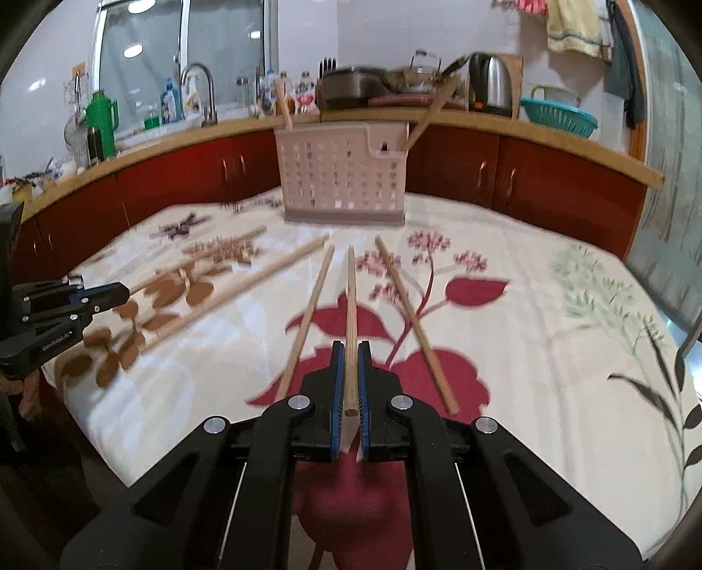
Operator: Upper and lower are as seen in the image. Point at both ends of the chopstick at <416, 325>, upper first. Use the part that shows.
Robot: <375, 236> and <454, 414>
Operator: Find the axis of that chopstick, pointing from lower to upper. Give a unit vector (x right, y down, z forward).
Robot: [-0.12, -0.57, 0.81]
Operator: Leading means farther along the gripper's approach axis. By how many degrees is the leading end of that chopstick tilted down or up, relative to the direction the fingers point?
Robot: Up by 20 degrees
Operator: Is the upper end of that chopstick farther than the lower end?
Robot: Yes
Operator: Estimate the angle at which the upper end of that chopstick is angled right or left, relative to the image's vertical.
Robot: Left by 24 degrees
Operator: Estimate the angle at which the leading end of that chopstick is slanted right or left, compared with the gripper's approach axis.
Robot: Left by 8 degrees
